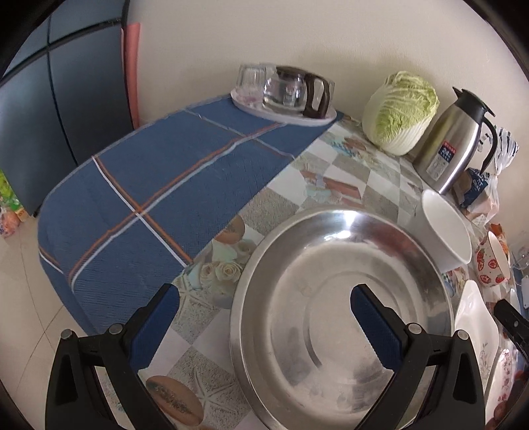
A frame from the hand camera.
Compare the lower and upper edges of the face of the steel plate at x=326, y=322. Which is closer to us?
The lower edge
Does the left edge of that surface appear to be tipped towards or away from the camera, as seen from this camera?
Towards the camera
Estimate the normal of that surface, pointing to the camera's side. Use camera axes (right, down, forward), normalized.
x=0.15, y=-0.64, z=-0.76
